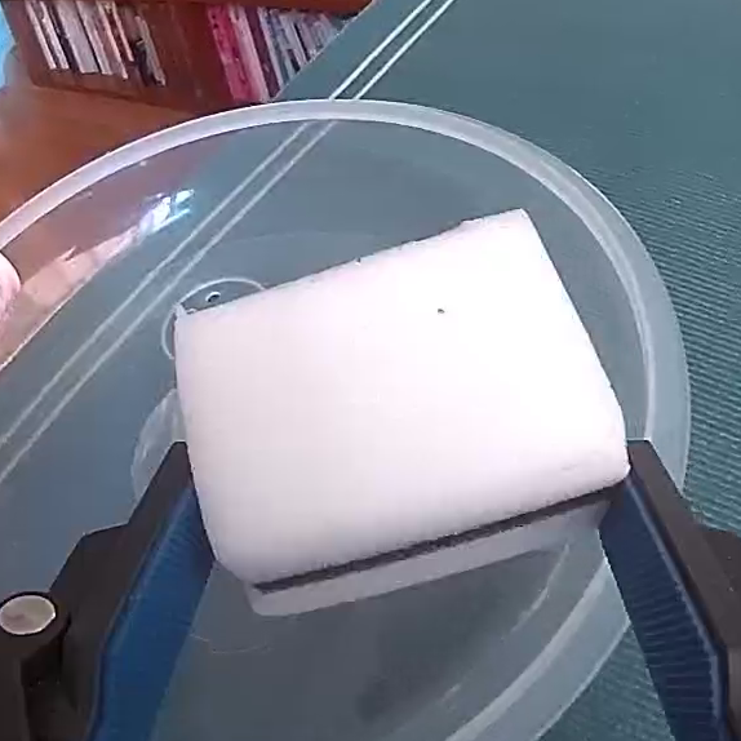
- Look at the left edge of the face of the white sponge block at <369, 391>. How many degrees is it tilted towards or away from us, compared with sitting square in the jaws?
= 8 degrees away from us
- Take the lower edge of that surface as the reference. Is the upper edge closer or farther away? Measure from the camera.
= farther away
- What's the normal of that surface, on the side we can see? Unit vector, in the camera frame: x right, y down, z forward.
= x=-0.16, y=-0.48, z=-0.86
